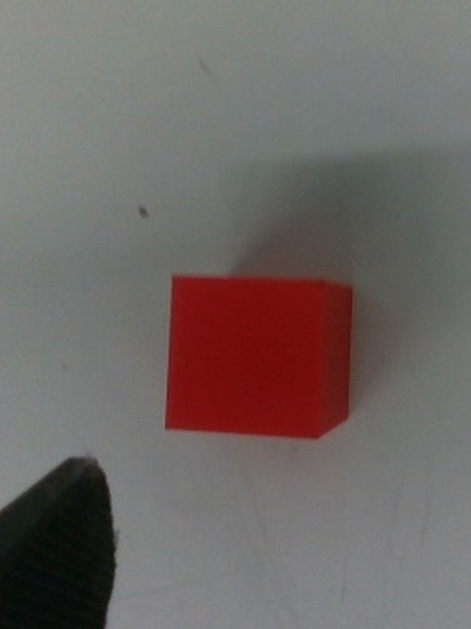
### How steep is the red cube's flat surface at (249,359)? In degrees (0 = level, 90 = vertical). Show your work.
Normal (right, down, forward): [-0.29, -0.01, -0.96]
Up: [-0.30, -0.02, -0.95]
Result: 1 deg

